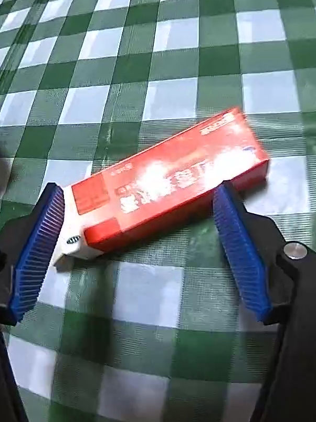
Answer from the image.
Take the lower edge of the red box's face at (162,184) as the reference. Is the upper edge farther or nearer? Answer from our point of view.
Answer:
Farther
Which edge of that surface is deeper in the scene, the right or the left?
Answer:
Left
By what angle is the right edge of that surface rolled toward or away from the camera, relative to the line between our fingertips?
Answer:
Toward by 18 degrees
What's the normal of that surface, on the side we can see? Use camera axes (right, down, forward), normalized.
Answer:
x=-0.24, y=-0.24, z=-0.94
